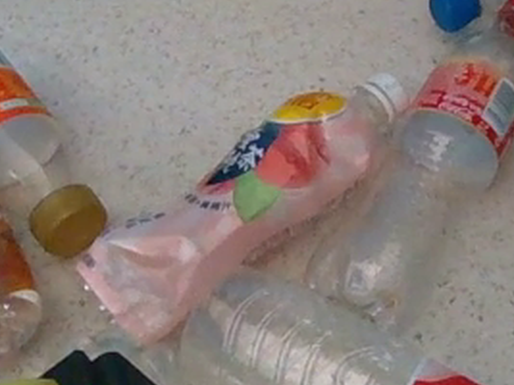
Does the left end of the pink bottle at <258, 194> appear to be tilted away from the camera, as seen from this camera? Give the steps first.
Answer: Ends: left <110, 312>; right <398, 82>
Axis, right to left (right, down, forward): (-0.75, 0.60, -0.27)
Result: No.
